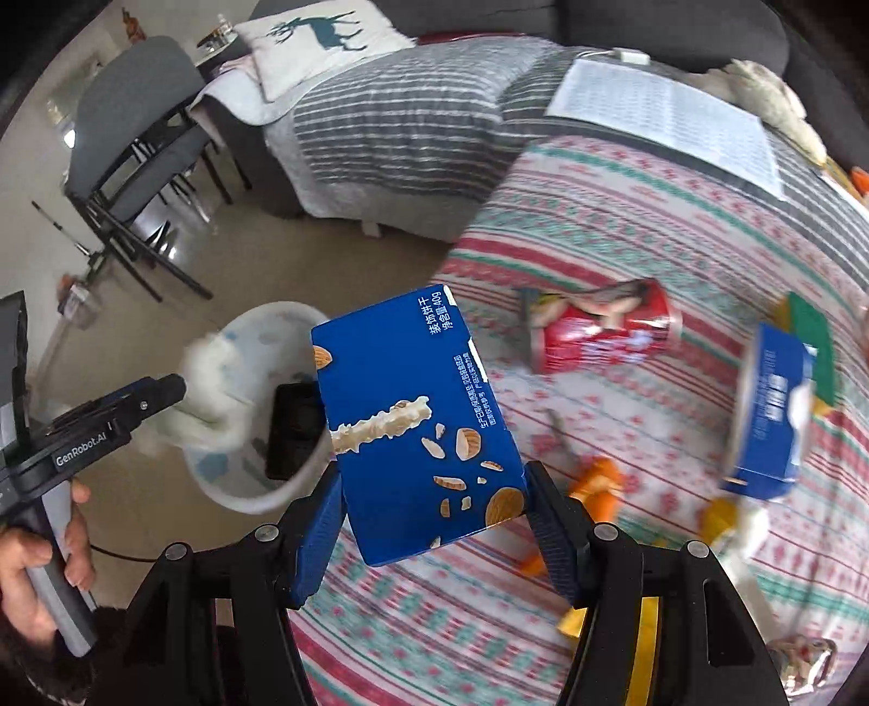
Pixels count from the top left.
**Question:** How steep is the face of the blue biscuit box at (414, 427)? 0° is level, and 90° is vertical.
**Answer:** 9°

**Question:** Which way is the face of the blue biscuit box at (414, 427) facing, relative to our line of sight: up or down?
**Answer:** Up

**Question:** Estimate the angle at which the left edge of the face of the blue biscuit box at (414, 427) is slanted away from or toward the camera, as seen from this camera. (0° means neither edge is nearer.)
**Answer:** Away by 7°

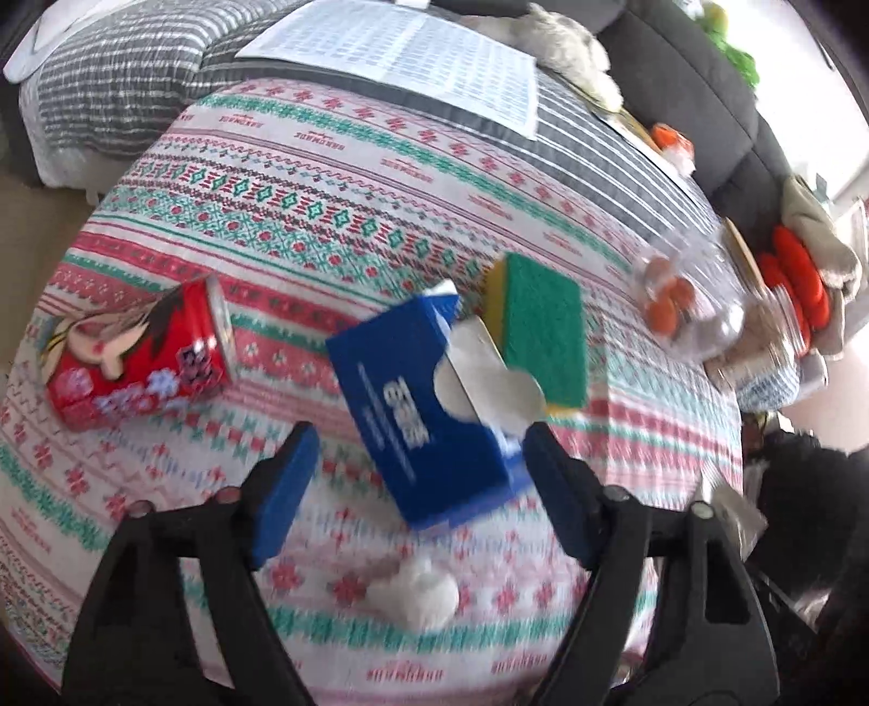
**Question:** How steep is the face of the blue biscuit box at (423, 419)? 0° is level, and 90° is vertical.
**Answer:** 31°

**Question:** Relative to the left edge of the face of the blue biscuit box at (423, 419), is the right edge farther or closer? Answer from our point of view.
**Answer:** Closer

